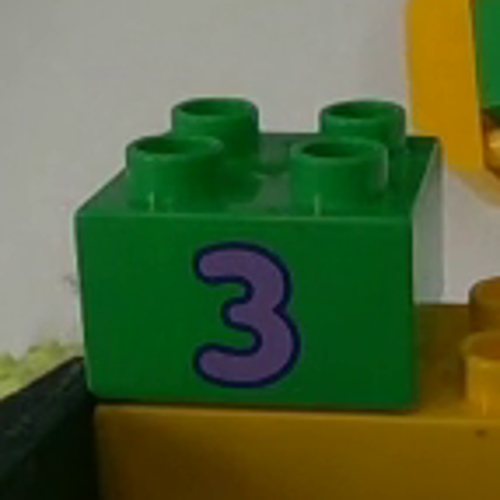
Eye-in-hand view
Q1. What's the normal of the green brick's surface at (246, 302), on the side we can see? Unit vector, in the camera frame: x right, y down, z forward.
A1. [-0.22, 0.33, -0.92]

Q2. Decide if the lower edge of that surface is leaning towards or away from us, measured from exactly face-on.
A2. away

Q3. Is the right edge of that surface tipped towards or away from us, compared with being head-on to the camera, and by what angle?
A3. 14° towards

